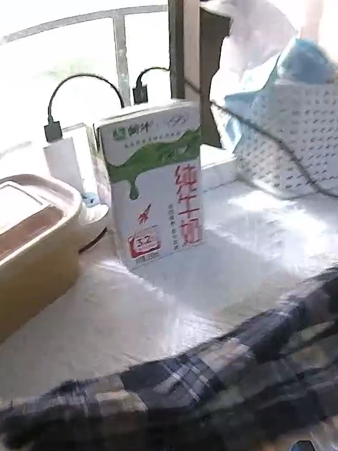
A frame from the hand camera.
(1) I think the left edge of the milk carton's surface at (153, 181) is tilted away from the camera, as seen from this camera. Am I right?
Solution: nope
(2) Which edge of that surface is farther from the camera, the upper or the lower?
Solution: lower
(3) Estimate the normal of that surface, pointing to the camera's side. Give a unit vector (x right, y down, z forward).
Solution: x=0.43, y=0.41, z=-0.80
